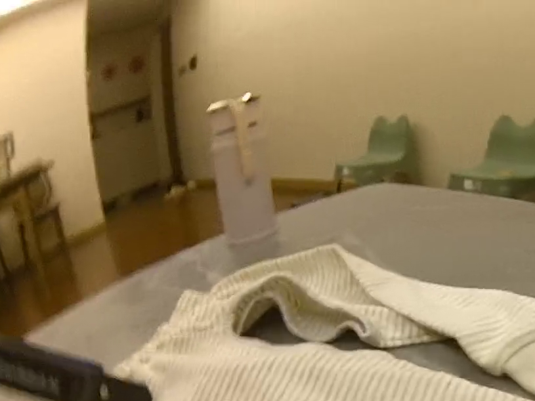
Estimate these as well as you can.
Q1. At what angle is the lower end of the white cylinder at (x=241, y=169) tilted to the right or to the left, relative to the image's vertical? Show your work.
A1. Ends: lower (x=253, y=241); upper (x=233, y=98)
Result: right by 8 degrees

